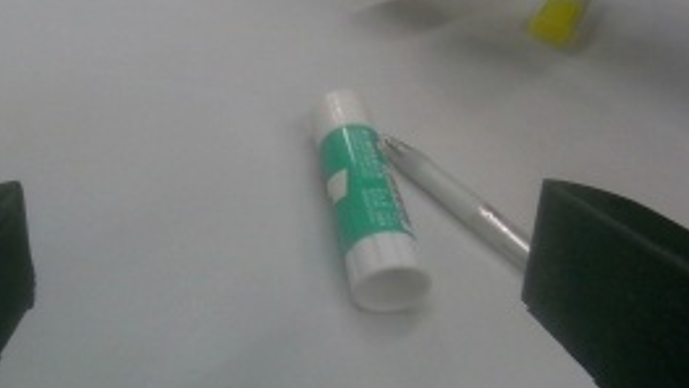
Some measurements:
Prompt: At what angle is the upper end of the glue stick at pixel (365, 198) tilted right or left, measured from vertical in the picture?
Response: 16° left

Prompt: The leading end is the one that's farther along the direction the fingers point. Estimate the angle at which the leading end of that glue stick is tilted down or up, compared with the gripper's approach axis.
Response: 26° up

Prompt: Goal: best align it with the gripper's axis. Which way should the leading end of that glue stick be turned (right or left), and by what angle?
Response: turn it 2° right

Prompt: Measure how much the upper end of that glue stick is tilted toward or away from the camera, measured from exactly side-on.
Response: 44° away

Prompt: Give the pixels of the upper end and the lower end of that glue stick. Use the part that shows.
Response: (334, 92) and (397, 310)

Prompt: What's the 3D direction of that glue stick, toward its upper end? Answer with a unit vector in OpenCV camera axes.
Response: x=-0.17, y=-0.71, z=0.68

